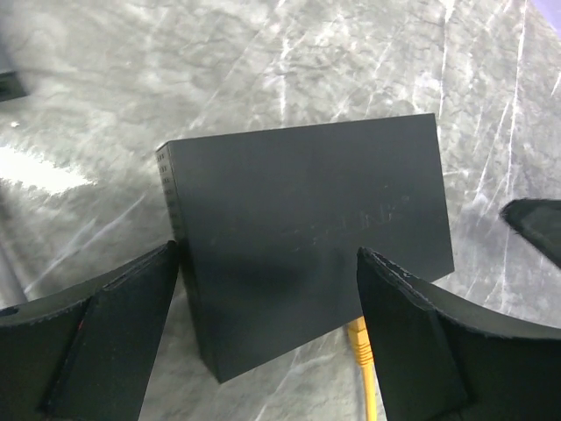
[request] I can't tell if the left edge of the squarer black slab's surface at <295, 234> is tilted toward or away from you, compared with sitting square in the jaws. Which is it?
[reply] Toward
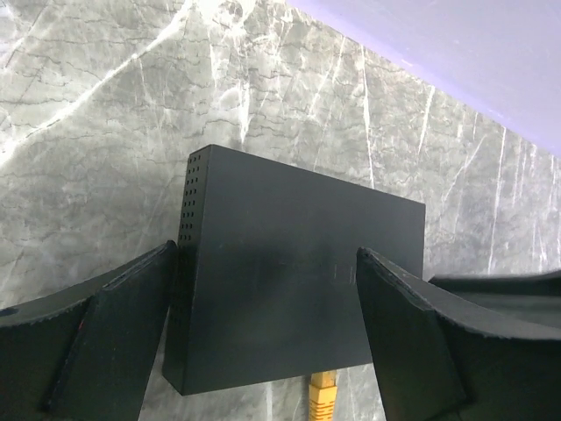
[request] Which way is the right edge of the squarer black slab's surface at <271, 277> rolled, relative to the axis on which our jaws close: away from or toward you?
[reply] Away
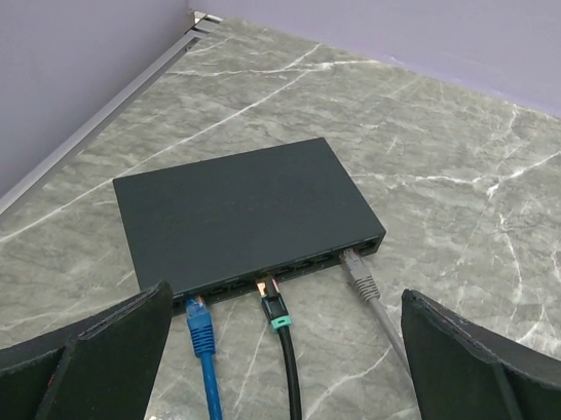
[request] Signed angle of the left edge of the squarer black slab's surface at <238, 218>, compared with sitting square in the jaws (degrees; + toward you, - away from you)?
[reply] 7
